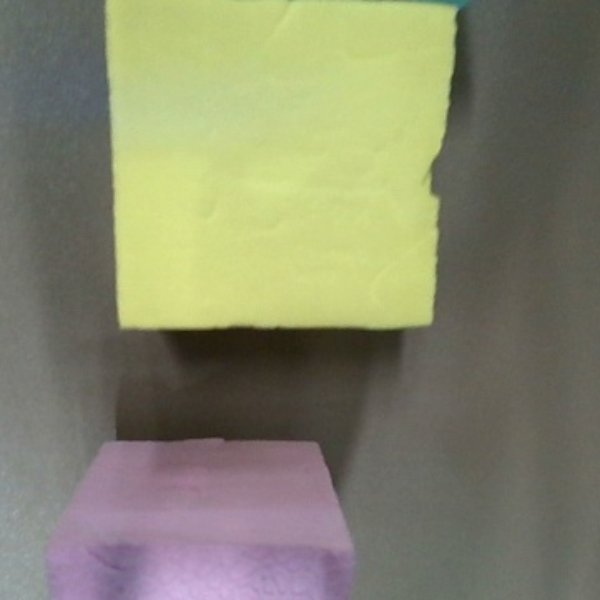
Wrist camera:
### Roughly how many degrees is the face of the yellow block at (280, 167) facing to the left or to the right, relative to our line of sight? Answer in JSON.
{"direction": "right", "degrees": 13}

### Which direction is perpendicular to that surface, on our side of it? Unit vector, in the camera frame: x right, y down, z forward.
x=0.25, y=0.09, z=-0.96

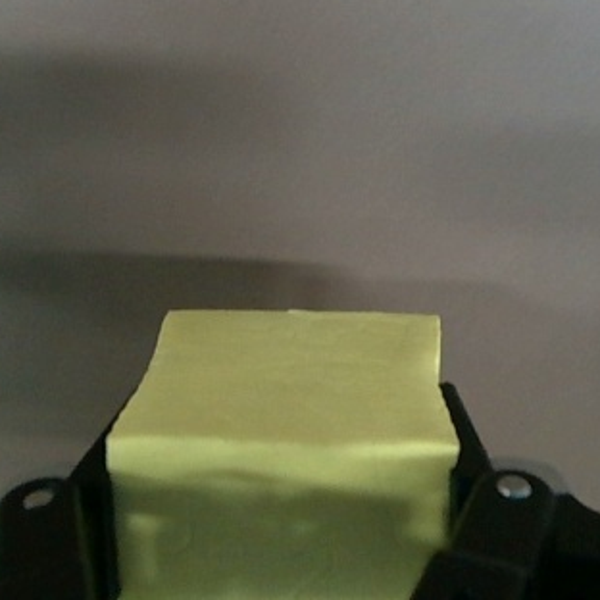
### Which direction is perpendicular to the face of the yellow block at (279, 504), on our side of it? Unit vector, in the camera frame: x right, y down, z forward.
x=-0.04, y=0.31, z=-0.95

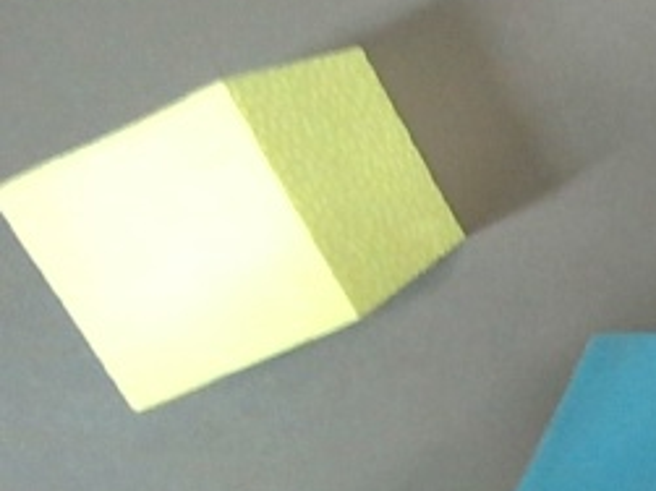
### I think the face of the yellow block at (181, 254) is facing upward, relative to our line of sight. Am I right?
no

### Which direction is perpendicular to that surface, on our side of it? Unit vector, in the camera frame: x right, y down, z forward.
x=-0.48, y=0.31, z=-0.82

